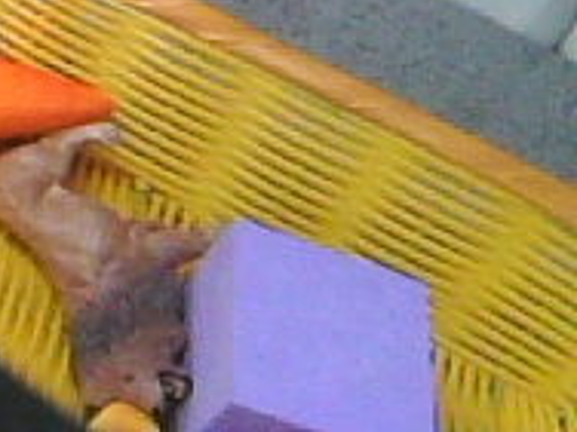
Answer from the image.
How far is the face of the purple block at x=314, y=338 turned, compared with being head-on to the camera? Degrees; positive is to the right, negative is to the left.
24
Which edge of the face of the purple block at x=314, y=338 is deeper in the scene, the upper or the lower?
upper
